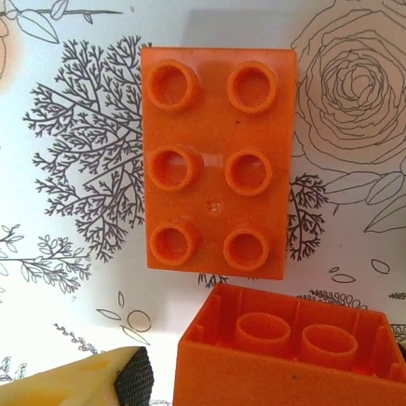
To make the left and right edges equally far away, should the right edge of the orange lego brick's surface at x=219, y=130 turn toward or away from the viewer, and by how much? turn it 15 degrees away from the viewer
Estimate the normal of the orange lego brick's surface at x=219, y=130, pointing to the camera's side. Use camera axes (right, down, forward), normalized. (-0.29, 0.18, -0.94)
